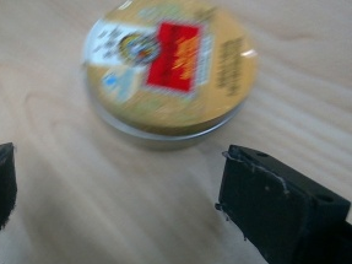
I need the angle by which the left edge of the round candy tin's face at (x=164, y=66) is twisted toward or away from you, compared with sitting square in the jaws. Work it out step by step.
Normal (right, down, forward): [0.21, -0.42, -0.89]
Line between the fingertips: [0.95, 0.01, 0.31]
Result: 5 deg away
